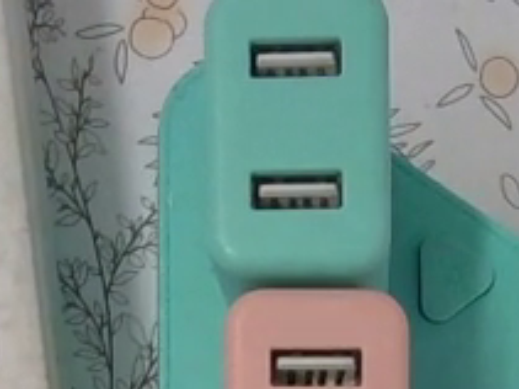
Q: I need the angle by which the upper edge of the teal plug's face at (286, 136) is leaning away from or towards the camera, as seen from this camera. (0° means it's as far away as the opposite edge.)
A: 23° away
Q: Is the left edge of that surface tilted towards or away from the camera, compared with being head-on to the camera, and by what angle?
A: 0°
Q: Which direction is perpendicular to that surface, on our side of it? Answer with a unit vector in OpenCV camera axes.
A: (-0.03, -0.35, -0.94)
